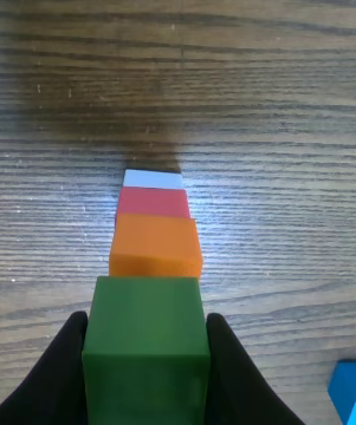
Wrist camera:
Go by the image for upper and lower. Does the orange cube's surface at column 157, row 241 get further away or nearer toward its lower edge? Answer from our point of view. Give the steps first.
Normal (right, down, forward): (0.05, -0.84, -0.54)
Result: nearer

